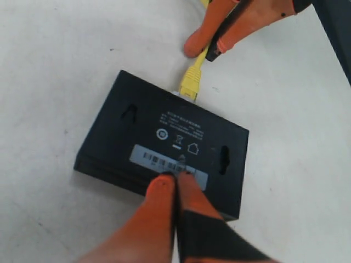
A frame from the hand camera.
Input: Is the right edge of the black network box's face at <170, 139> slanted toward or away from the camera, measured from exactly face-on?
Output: Away from the camera.
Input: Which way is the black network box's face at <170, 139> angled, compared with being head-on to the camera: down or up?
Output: Up.
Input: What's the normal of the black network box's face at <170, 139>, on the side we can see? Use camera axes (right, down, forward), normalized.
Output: [0.39, -0.39, -0.84]
